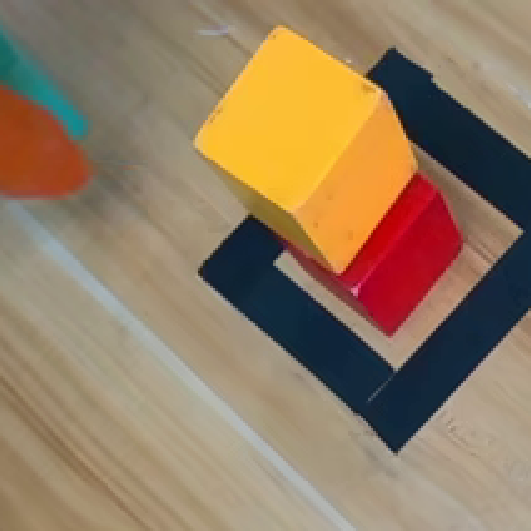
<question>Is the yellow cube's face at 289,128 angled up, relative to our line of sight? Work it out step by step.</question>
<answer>Normal (right, down, forward): [-0.39, -0.34, -0.85]
Result: yes</answer>
